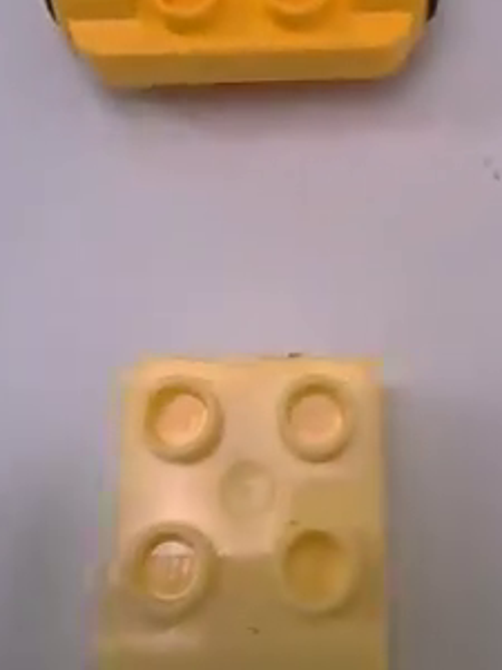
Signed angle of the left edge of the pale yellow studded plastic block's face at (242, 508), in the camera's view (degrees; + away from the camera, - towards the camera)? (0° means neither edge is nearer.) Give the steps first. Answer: Normal (right, down, forward): (-0.02, -0.18, -0.98)
Result: 2
